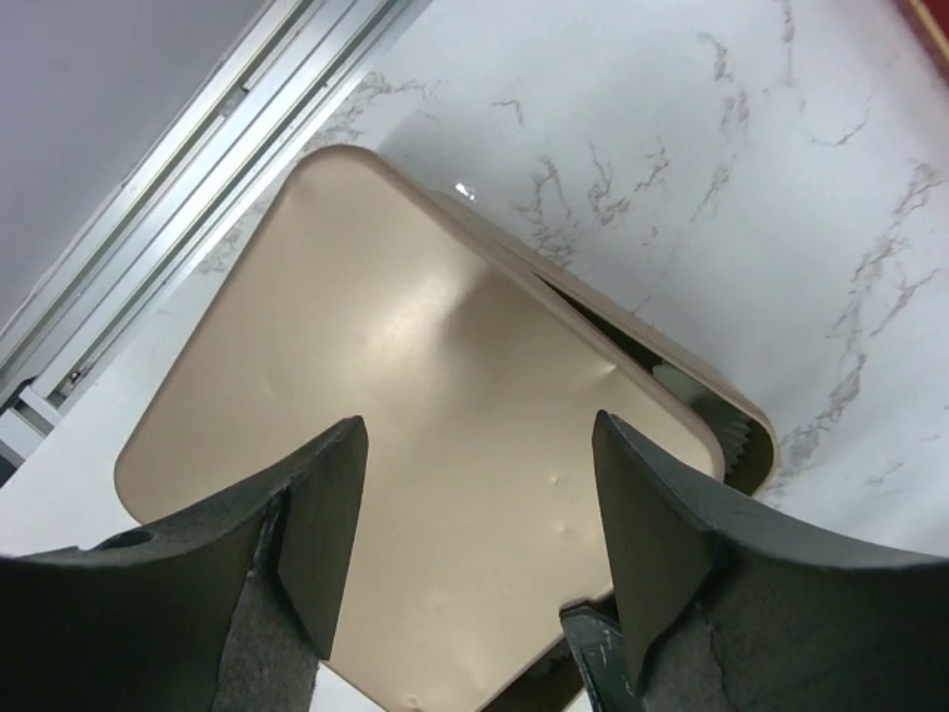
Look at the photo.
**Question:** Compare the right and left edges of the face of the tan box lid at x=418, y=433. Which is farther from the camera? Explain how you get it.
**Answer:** Normal (right, down, forward): [-0.15, 0.29, -0.95]
Result: left

